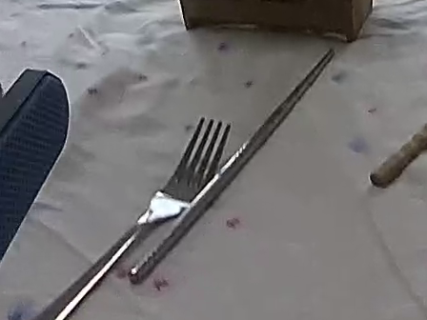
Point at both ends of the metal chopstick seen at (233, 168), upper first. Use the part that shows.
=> (333, 49) and (130, 281)
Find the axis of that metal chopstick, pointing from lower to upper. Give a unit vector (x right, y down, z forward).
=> x=0.53, y=-0.58, z=0.62
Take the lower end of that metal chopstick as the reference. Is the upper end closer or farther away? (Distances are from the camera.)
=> farther away
